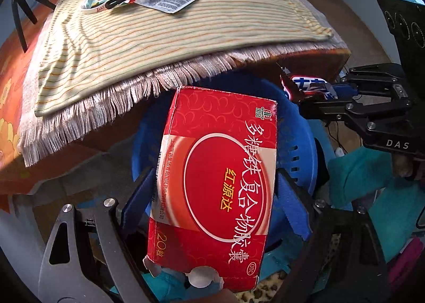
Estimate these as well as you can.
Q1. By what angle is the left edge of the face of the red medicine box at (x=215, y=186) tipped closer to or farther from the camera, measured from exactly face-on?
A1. closer by 2°

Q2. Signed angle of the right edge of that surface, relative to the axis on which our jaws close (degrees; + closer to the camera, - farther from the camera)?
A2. -1

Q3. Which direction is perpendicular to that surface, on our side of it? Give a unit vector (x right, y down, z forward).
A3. [0.02, -0.20, -0.98]

